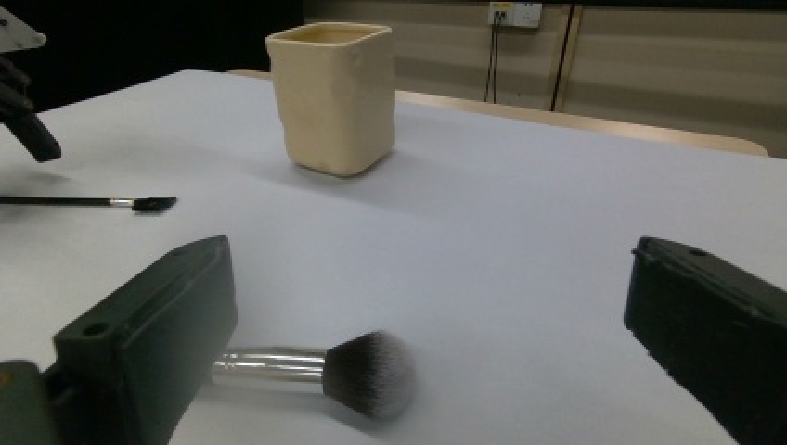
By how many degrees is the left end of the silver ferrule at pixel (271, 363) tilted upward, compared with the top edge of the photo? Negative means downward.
2
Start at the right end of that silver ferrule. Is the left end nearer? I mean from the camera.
Nope
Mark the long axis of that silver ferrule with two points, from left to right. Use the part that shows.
(214, 361) and (324, 365)
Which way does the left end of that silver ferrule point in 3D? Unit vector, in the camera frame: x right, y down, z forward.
(-0.99, 0.03, 0.17)
